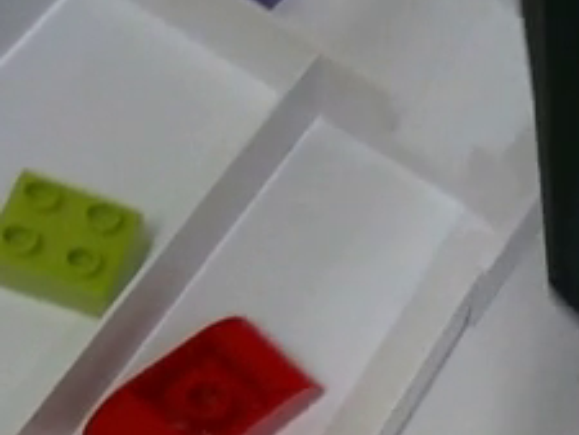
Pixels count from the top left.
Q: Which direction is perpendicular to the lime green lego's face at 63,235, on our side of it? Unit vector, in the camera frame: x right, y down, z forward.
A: (0.04, -0.51, -0.86)
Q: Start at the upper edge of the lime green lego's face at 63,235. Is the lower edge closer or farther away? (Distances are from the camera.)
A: closer
